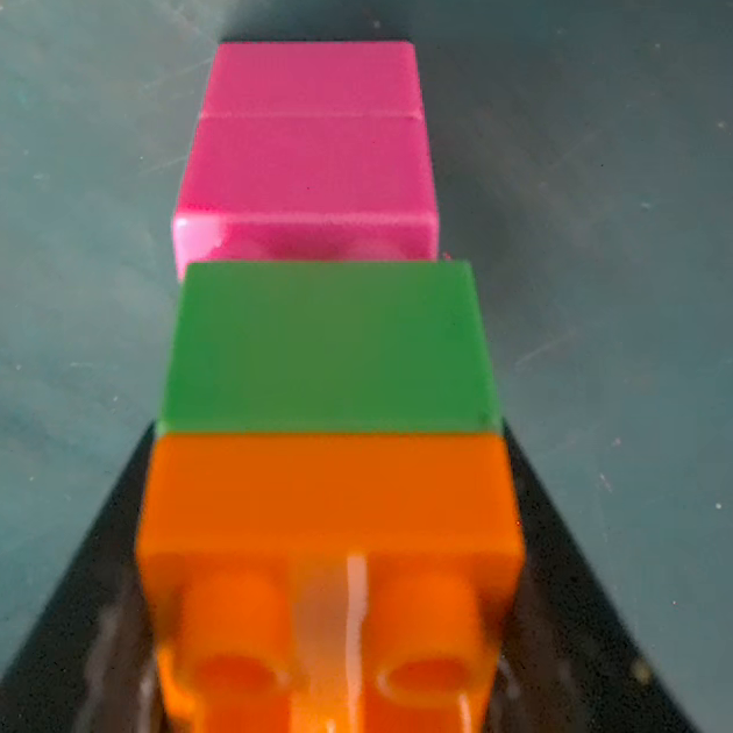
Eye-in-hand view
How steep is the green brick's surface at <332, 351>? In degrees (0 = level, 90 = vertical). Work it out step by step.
Normal (right, down, forward): (0.11, -0.49, -0.87)
Up: (0.06, 0.77, -0.64)
Result: 79 deg
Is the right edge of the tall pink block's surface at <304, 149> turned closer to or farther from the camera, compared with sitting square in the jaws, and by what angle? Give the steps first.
Normal (right, down, forward): (0.12, -0.57, -0.82)
Line between the fingertips: (1.00, -0.01, 0.09)
Result: 3 deg farther
